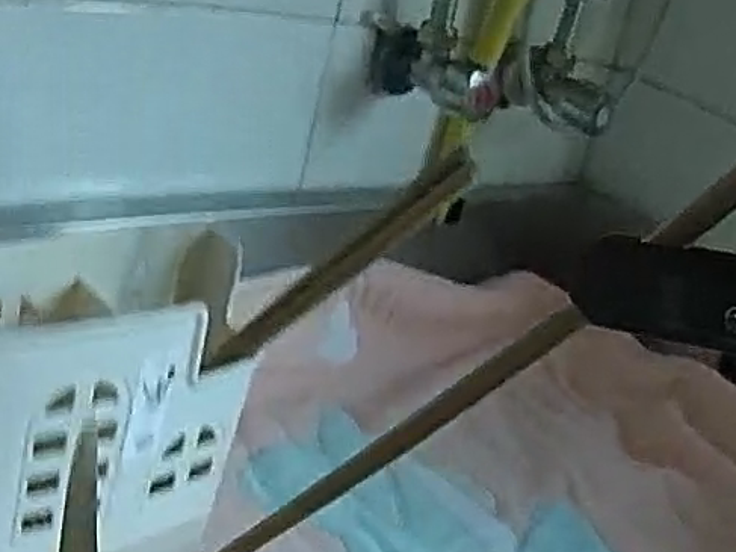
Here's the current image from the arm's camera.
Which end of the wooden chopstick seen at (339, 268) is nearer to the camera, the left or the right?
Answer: Right.
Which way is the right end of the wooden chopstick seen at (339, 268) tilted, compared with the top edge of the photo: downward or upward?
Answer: Up.
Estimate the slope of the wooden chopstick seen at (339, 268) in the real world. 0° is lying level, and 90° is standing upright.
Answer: 56°.
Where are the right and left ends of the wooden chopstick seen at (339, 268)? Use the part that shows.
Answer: (470, 162) and (206, 372)
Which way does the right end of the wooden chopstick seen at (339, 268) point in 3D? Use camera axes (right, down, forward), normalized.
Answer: (0.76, -0.59, -0.26)
